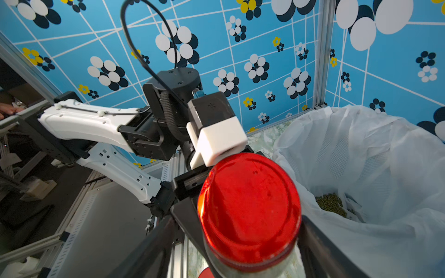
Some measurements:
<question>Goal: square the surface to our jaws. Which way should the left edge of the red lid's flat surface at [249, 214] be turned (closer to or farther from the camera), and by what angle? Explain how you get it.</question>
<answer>Normal (right, down, forward): (-0.03, -0.59, -0.81)
Line between the fingertips: (1.00, 0.01, -0.06)
Result: turn it 1° farther from the camera</answer>
